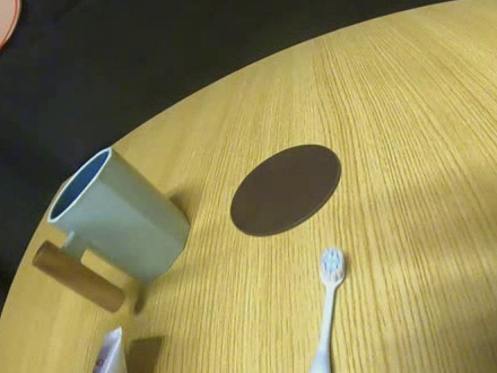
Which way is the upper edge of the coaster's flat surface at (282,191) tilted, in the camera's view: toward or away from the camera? Away.
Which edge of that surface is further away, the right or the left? Left.
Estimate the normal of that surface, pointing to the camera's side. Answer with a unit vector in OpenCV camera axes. [-0.54, -0.65, -0.54]
